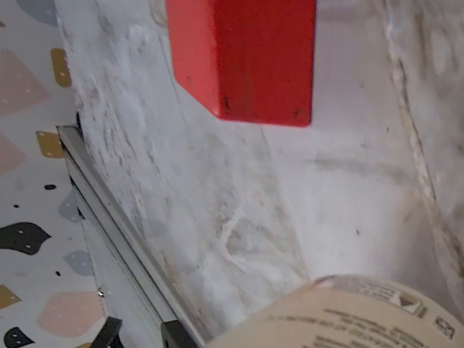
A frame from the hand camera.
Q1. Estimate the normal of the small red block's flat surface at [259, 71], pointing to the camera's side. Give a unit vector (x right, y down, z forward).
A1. [0.35, 0.39, -0.85]

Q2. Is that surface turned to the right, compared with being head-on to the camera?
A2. Yes.

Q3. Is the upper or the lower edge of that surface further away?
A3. Lower.

